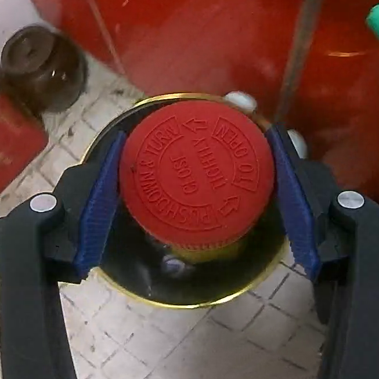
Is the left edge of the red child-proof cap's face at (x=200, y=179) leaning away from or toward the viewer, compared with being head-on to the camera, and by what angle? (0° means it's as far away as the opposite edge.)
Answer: Away from the viewer by 1 deg.
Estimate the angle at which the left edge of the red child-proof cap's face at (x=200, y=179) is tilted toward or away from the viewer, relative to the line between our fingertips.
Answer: Away from the viewer by 2 deg.
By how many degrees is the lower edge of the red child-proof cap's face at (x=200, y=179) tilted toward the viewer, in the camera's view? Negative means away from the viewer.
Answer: 3
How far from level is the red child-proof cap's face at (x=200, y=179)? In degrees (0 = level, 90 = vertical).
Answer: 13 deg.
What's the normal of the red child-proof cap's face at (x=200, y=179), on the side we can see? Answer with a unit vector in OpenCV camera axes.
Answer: [-0.04, -0.02, -1.00]
